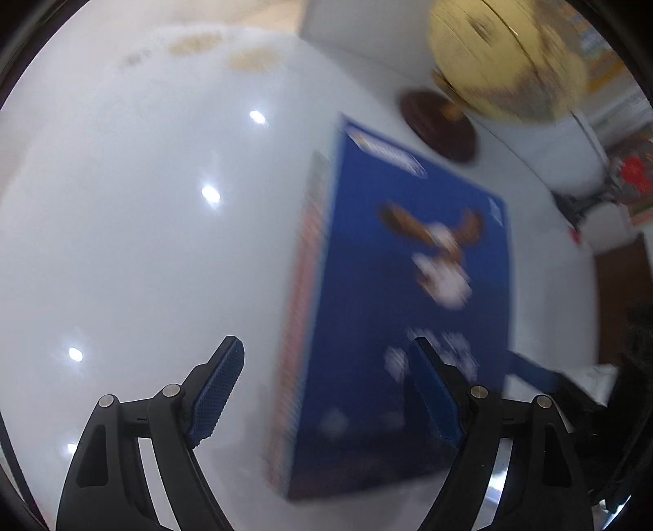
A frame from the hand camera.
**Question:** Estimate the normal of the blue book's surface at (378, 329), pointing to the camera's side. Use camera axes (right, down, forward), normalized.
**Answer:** (0.28, -0.23, -0.93)

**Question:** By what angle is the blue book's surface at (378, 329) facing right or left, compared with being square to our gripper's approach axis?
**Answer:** 17 degrees right

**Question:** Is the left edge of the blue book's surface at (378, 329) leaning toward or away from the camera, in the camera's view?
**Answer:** toward the camera

